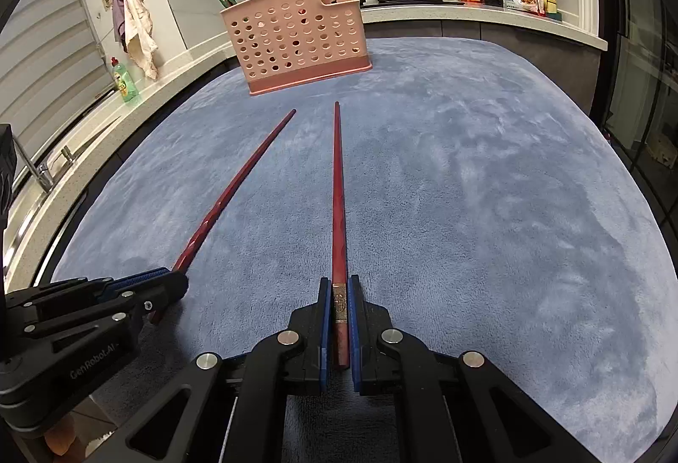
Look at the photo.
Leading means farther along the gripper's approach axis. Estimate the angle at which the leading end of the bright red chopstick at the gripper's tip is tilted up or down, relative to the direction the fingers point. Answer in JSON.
{"direction": "up", "degrees": 35}
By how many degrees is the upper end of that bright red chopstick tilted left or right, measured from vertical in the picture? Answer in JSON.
{"direction": "left", "degrees": 1}
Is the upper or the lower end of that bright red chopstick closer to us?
Lower
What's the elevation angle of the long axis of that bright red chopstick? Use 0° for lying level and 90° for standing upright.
0 deg
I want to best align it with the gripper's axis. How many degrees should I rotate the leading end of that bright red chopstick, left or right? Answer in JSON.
{"turn": "right", "degrees": 1}
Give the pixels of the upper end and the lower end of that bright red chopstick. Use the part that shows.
<337, 102> and <341, 367>
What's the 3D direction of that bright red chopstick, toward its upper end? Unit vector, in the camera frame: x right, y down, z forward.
(-0.01, -0.78, 0.62)
